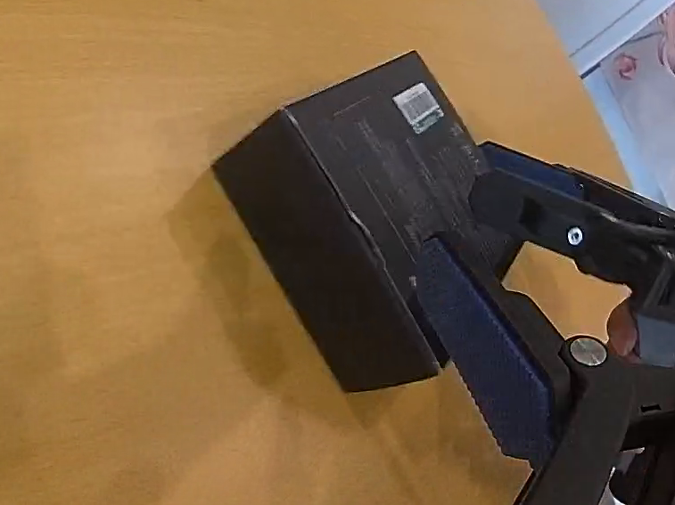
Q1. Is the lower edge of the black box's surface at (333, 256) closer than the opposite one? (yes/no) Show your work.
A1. Normal (right, down, forward): x=-0.56, y=0.45, z=-0.69
Result: No

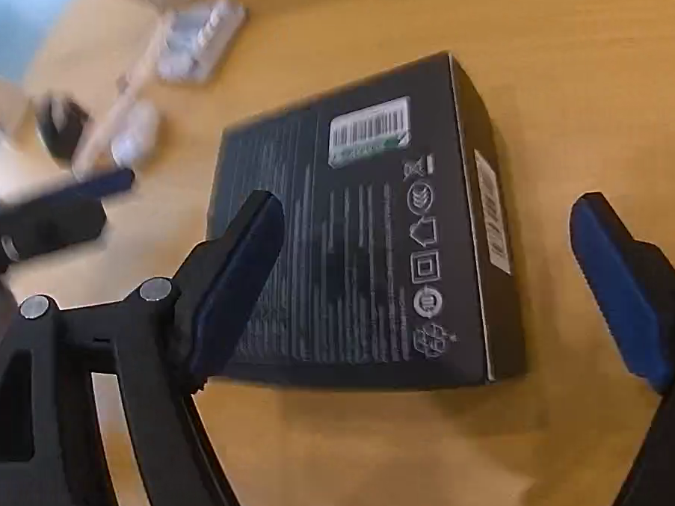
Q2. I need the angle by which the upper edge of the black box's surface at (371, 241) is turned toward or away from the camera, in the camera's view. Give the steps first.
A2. Normal (right, down, forward): x=-0.58, y=-0.22, z=-0.78
Result: Away by 16 degrees

